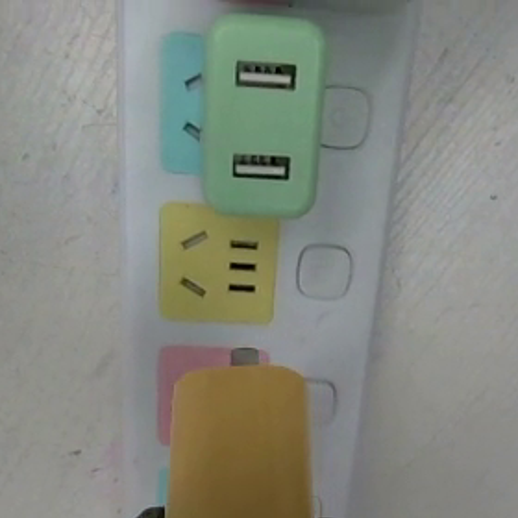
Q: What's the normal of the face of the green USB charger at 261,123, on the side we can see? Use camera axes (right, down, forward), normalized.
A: [0.05, 0.24, -0.97]
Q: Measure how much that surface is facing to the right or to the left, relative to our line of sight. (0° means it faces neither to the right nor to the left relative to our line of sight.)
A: to the right by 3°
